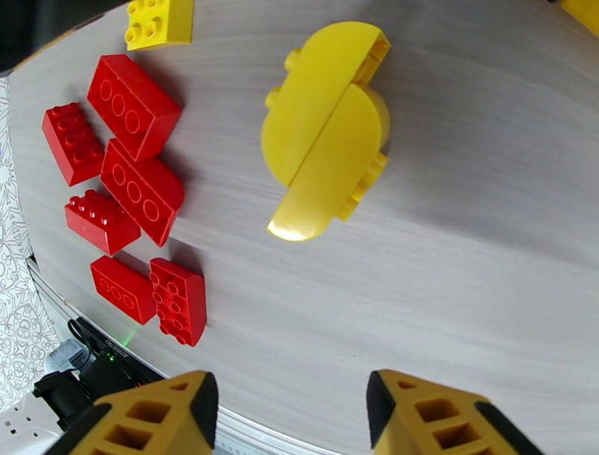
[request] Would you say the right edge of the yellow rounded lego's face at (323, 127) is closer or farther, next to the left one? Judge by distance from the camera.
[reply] closer
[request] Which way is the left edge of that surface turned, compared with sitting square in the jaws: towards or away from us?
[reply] away from us
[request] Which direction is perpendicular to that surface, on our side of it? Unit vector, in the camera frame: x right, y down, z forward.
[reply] [-0.37, 0.39, -0.84]
